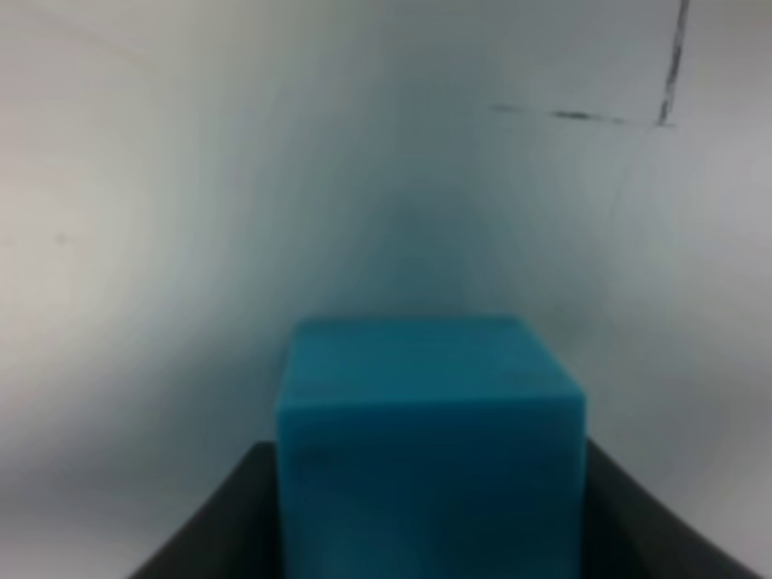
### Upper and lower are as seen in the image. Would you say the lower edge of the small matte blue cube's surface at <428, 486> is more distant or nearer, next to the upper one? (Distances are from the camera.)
more distant

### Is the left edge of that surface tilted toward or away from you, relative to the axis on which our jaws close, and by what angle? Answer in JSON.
{"direction": "toward", "degrees": 1}

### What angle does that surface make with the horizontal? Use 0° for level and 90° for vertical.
10 degrees

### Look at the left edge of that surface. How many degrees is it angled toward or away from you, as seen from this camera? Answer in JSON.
{"direction": "toward", "degrees": 6}

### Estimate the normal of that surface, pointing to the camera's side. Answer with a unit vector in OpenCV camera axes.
(0.05, 0.17, -0.98)

